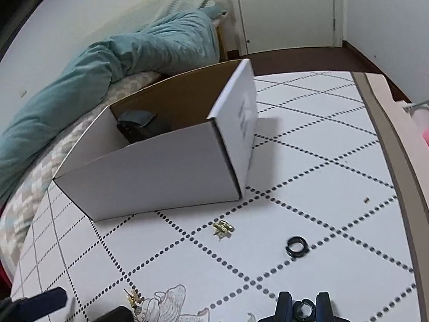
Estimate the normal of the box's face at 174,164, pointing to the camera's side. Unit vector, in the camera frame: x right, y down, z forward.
[-0.18, 0.67, -0.72]
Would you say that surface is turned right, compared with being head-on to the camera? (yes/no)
No
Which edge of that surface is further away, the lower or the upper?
Lower
